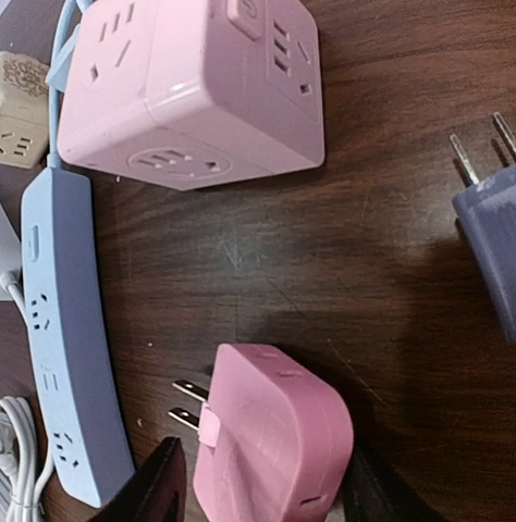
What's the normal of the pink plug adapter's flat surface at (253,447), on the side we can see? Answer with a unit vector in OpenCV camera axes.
x=-0.83, y=-0.16, z=-0.53

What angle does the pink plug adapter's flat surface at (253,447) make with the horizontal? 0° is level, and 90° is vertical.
25 degrees

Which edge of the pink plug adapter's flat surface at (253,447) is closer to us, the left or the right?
the right edge

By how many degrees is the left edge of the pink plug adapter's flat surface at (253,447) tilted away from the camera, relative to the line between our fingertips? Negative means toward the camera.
55

